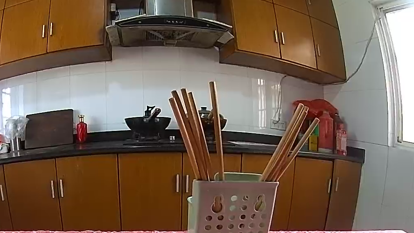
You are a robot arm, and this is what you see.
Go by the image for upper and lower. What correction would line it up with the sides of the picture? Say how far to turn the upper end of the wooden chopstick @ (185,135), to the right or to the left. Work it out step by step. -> Ends: upper (171,91); lower (198,179)
Result: Turn it right by 17°.
